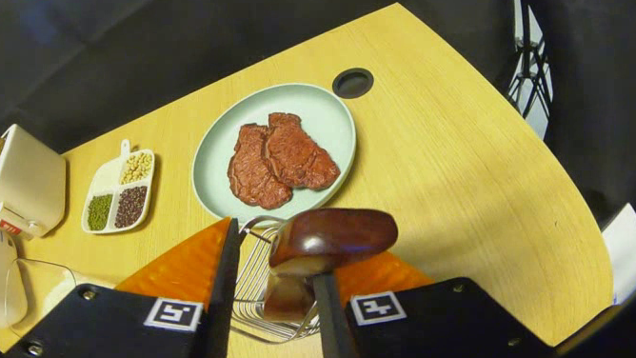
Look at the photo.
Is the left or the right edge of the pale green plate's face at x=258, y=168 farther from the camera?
The left edge
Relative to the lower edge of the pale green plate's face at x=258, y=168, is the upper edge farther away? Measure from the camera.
Yes
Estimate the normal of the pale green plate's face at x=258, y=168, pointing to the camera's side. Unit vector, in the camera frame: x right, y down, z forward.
(-0.37, -0.31, -0.88)
